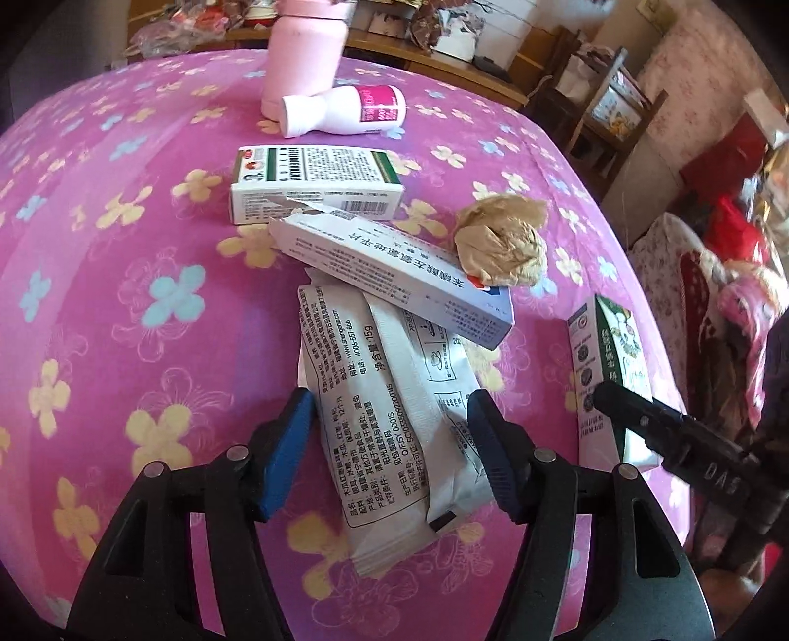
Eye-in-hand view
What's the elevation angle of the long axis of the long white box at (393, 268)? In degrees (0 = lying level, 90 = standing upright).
3°.
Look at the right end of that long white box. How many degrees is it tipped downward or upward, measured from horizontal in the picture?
26° downward.
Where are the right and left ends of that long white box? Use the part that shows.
(510, 330) and (274, 213)
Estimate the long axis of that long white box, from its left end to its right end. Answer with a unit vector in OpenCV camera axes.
(0.89, 0.45, -0.01)
